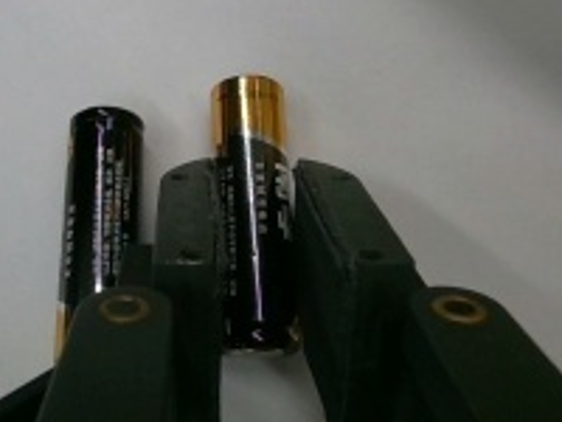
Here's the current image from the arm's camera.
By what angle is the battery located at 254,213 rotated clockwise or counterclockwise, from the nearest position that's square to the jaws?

4° counterclockwise

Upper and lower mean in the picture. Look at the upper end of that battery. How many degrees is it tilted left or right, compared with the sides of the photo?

4° left

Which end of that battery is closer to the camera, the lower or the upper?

the lower end

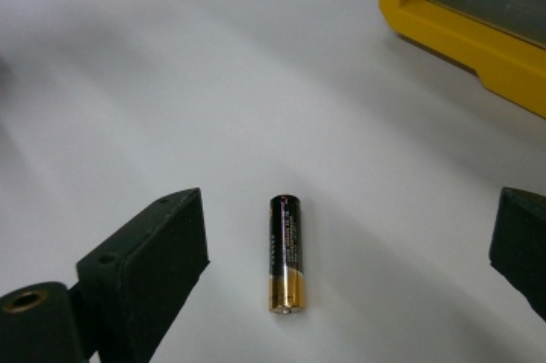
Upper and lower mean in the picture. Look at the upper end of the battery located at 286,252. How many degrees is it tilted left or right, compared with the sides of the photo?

1° left

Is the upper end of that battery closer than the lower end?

no

